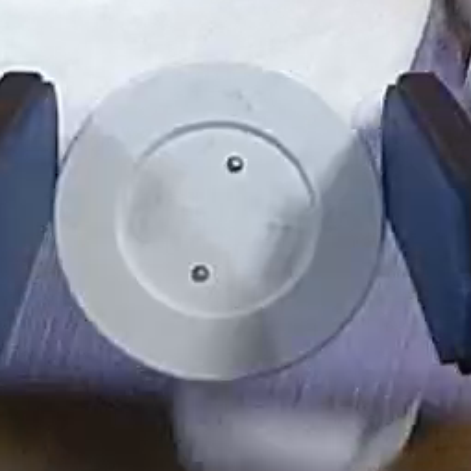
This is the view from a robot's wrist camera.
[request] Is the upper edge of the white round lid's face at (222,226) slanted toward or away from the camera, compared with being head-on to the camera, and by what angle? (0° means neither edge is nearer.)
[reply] 0 degrees
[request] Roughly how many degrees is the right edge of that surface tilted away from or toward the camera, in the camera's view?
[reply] 1 degree toward
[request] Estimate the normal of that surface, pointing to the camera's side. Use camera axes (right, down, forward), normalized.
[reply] x=-0.01, y=0.01, z=-1.00
